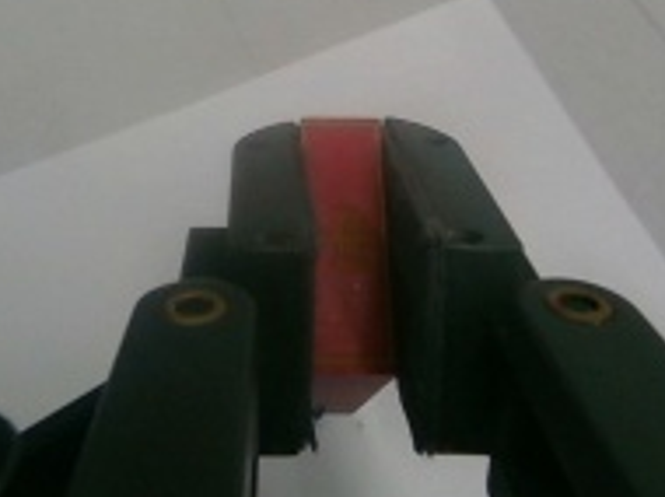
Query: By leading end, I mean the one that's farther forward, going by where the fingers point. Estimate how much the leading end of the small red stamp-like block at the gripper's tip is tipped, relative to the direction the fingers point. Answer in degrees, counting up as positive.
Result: 41
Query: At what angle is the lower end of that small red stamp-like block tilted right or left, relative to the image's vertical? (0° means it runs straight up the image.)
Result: right by 3 degrees
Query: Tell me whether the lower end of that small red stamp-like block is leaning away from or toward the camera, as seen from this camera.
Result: toward
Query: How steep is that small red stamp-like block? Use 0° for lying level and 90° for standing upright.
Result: 3 degrees
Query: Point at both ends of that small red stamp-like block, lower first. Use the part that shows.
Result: (x=356, y=411) and (x=343, y=119)
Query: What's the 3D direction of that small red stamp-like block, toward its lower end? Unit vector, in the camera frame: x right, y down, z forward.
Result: (0.03, 0.92, -0.40)
